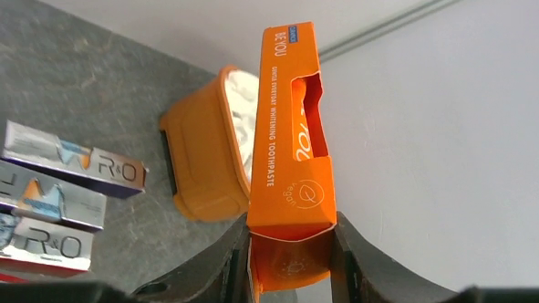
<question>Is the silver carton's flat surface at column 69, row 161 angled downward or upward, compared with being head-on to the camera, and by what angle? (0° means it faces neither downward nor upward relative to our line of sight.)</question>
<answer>Up by 22°.</answer>
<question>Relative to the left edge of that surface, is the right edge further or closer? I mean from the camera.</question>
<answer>Further.</answer>
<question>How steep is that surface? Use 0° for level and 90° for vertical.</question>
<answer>1°.</answer>
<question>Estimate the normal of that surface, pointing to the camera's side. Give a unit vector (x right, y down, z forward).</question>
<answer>x=0.85, y=-0.32, z=-0.43</answer>
